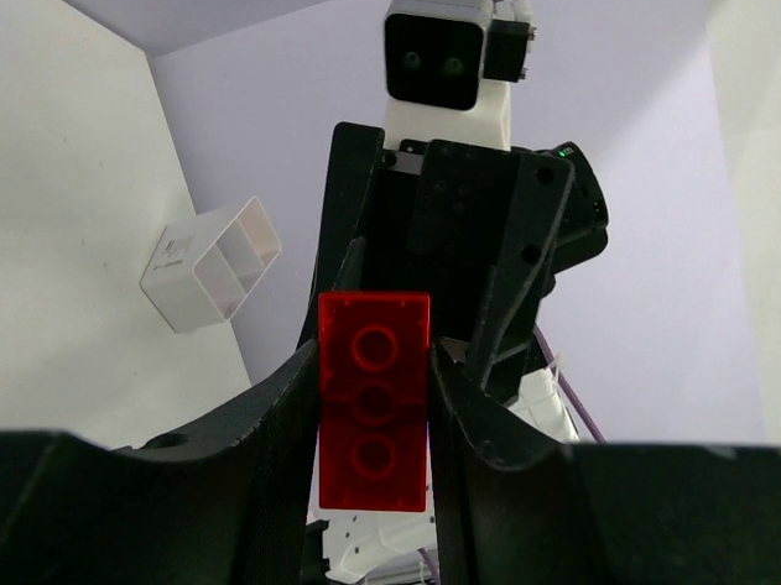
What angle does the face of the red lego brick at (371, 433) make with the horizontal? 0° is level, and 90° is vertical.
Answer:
83°.
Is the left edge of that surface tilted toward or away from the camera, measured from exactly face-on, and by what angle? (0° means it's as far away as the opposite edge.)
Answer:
Toward the camera by 2°.
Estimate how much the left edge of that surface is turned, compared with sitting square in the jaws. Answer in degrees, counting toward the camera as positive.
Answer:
4
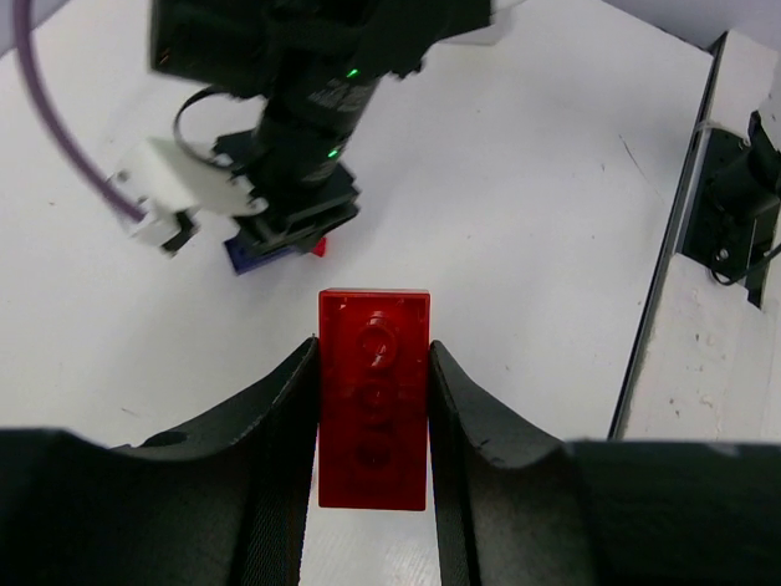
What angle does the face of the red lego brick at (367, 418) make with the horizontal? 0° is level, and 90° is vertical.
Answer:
19°.
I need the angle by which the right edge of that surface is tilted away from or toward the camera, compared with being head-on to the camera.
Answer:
Away from the camera by 2°.
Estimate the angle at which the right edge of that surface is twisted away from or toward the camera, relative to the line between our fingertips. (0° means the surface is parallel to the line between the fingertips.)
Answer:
Away from the camera by 5°.
